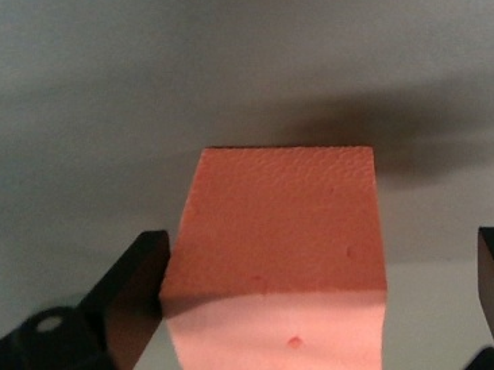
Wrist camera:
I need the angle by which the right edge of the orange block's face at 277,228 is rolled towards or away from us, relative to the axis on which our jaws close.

1° away

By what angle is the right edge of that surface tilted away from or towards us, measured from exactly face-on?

7° towards

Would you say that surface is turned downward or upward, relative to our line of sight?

Up

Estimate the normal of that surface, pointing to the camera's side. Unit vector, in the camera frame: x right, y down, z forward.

(-0.12, -0.72, -0.68)

